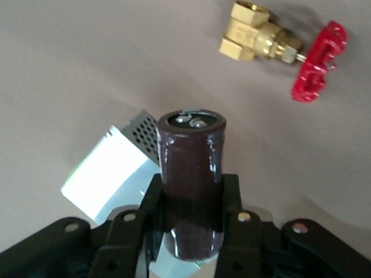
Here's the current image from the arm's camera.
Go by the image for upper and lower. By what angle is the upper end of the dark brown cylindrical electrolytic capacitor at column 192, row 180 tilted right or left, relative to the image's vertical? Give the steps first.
Ends: upper column 191, row 109; lower column 193, row 259
Result: 1° left
